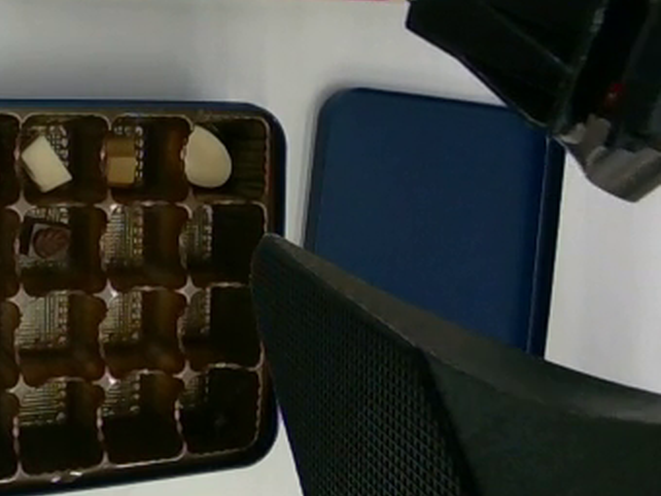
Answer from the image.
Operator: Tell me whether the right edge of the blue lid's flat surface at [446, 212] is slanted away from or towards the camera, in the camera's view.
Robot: Away from the camera.
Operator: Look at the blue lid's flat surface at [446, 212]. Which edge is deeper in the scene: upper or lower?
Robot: The lower edge.
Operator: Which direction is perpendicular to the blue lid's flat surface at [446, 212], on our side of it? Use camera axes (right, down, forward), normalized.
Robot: (0.60, 0.15, -0.78)
